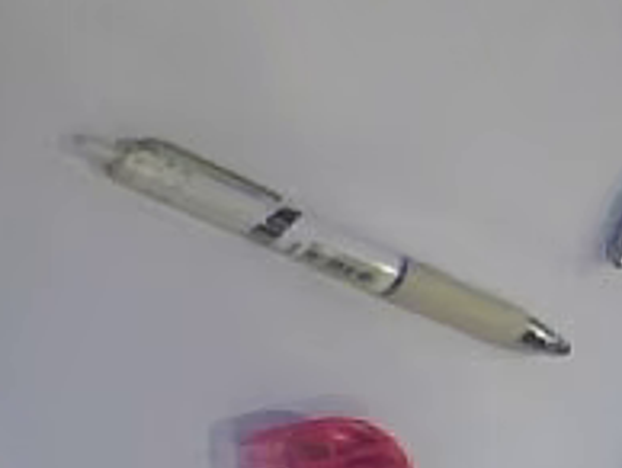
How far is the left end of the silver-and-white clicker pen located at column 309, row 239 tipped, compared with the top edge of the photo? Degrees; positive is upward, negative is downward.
24
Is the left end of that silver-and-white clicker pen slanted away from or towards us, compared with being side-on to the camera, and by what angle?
Towards by 21°
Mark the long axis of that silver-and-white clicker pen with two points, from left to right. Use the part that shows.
column 77, row 134 and column 565, row 356
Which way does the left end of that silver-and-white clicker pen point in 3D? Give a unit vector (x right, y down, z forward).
[-0.83, -0.43, -0.36]
